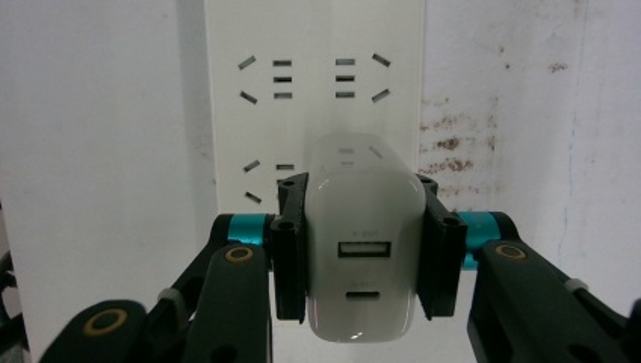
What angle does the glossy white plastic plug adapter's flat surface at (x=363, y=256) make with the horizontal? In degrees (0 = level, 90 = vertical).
7°.
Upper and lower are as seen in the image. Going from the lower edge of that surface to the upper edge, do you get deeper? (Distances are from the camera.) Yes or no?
No.
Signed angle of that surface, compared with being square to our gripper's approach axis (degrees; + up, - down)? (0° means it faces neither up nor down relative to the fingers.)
3
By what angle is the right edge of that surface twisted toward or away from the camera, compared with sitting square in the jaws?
Away by 1°.
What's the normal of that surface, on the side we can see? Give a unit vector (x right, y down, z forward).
[0.02, 0.25, -0.97]
